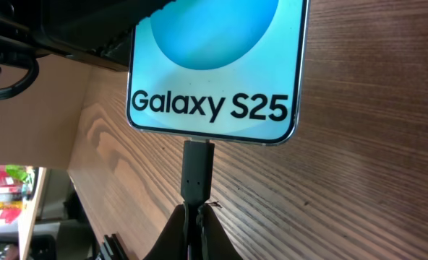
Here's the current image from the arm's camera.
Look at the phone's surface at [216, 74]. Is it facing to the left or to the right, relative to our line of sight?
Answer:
Left
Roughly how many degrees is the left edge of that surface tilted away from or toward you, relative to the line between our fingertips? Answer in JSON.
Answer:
{"direction": "away", "degrees": 23}
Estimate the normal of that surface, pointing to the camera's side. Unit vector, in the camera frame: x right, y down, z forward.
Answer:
(-0.32, 0.00, -0.95)
